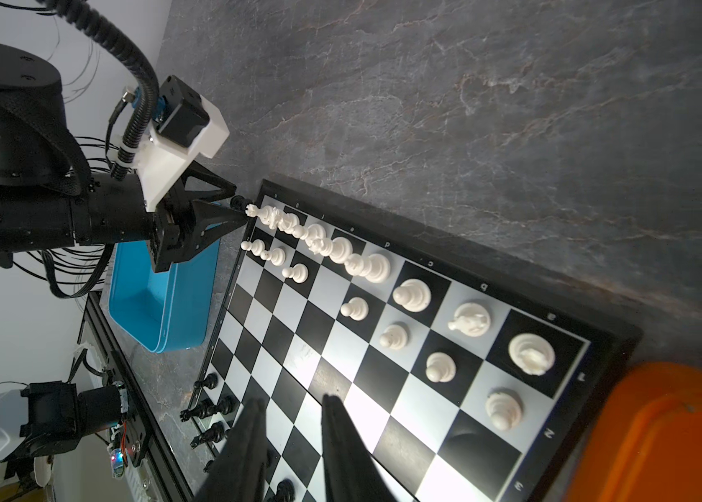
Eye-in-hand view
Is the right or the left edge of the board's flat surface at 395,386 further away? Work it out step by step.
Normal (right, down, forward): (-0.47, -0.10, -0.88)
Result: the left edge
